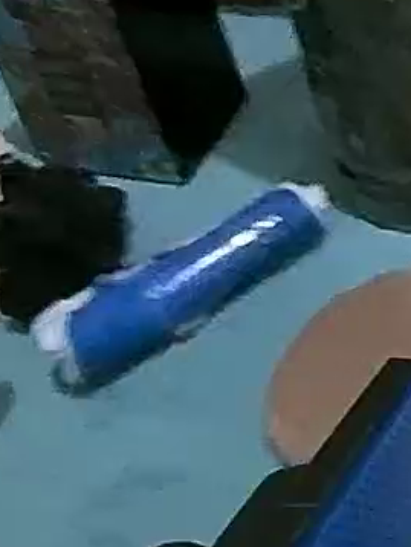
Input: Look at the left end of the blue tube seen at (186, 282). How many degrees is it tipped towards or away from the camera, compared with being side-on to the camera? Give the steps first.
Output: Ends: left (49, 366); right (327, 200)
Axis, right to left (right, down, forward): [-0.86, 0.49, -0.14]
Result: Towards the camera by 7°.
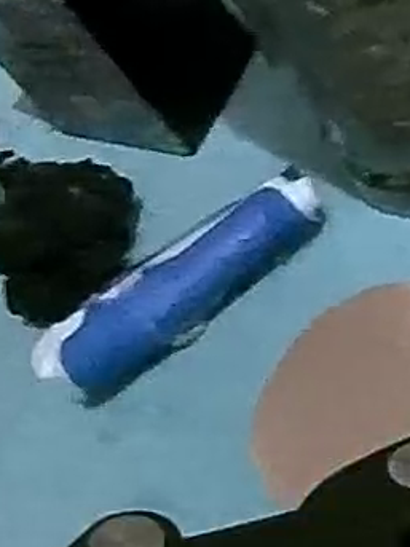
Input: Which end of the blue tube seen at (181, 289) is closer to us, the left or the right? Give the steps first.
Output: Ends: left (49, 391); right (315, 187)
Axis, right to left (right, down, forward): [-0.79, 0.60, 0.11]
Result: The right end.
